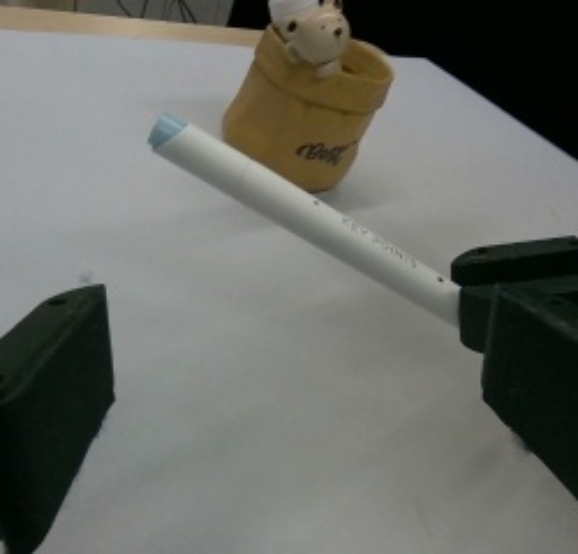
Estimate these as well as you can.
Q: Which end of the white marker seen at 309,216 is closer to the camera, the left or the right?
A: the left end
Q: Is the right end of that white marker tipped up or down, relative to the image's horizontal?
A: down
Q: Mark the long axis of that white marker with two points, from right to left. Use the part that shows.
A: 465,311 and 155,124
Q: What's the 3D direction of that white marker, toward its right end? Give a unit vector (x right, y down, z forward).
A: [0.84, 0.48, 0.24]
